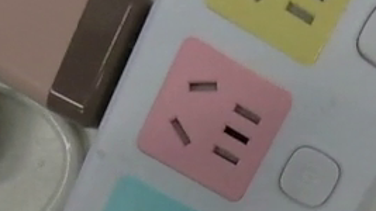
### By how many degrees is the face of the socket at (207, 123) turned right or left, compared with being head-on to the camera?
Left by 7°

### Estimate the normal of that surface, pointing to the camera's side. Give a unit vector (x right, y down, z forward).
[-0.16, -0.02, -0.99]

